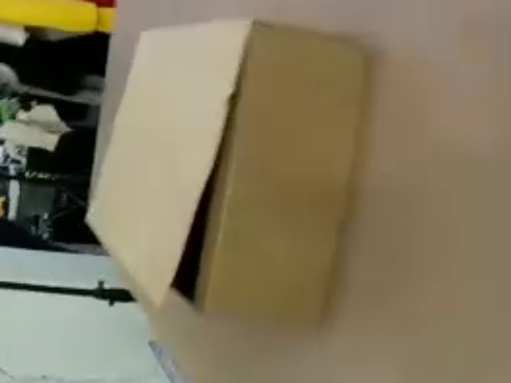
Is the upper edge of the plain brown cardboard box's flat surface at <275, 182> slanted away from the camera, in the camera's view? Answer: no
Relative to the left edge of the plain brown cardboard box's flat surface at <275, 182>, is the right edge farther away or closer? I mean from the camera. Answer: farther away
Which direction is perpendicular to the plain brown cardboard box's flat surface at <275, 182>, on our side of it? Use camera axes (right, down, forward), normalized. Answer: x=0.41, y=0.20, z=-0.89
